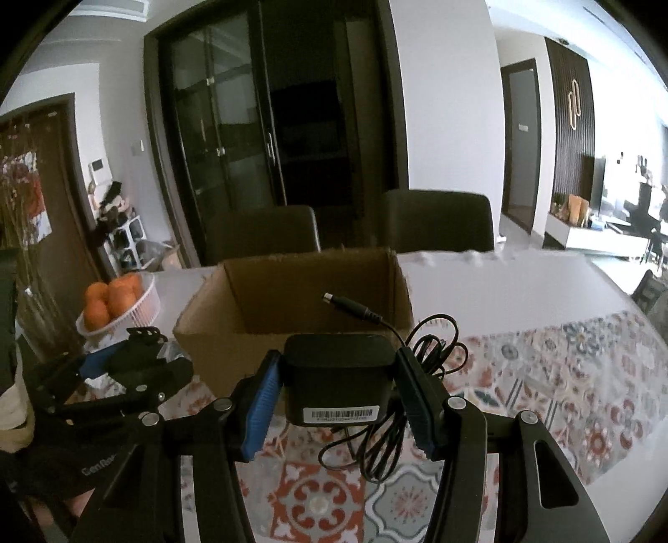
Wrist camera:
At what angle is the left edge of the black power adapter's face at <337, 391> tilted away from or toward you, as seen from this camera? Toward by 2 deg.
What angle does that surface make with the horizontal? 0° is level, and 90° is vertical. 67 deg.
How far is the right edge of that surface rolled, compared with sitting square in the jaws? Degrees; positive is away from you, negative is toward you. 2
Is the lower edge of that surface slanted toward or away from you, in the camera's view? Away.
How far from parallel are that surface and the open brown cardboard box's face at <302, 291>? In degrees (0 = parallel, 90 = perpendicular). 25 deg.
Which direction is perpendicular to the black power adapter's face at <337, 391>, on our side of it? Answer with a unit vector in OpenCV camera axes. x=0.02, y=0.11, z=-0.99
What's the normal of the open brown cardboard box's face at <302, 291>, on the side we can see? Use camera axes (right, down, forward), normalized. x=-0.07, y=0.52, z=-0.85
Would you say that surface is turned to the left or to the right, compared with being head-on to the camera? Left.
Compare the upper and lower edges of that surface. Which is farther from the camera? Lower.
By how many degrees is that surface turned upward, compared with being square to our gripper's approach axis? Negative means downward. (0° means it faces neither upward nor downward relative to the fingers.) -20
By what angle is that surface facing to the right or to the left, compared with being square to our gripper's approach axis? Left by 4 deg.
